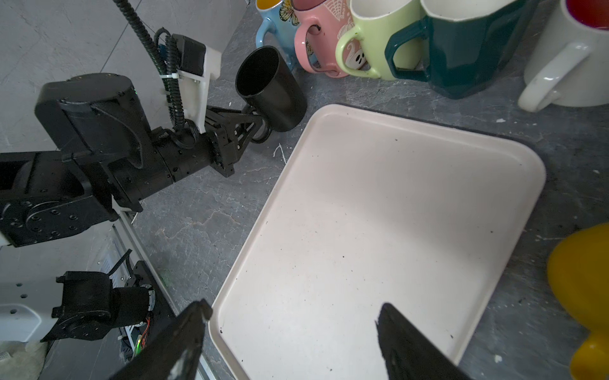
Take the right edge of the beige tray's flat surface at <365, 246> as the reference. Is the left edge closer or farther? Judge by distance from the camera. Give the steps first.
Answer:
Normal (right, down, forward): x=-0.44, y=-0.31, z=-0.84
Result: farther
